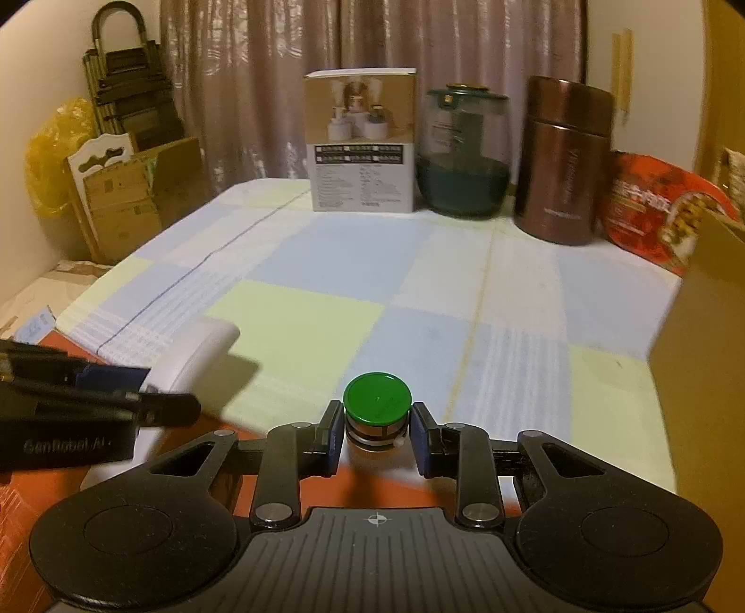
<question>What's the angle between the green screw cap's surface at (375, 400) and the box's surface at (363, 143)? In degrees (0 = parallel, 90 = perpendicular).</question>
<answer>90°</answer>
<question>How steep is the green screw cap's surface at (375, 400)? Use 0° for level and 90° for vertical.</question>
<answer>2°</answer>
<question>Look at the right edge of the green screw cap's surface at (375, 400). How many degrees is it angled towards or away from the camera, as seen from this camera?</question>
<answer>0°</answer>
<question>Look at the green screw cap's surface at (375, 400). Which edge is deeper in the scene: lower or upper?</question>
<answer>The upper edge</answer>
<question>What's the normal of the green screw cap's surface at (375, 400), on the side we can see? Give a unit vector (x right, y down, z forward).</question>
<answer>[0.00, -0.81, -0.59]</answer>
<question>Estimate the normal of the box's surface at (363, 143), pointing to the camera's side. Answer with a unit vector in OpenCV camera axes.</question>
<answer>[-0.14, 0.59, -0.80]</answer>
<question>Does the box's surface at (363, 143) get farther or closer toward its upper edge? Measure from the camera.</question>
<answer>Closer</answer>
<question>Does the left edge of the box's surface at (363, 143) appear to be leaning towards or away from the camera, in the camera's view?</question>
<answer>Away from the camera</answer>
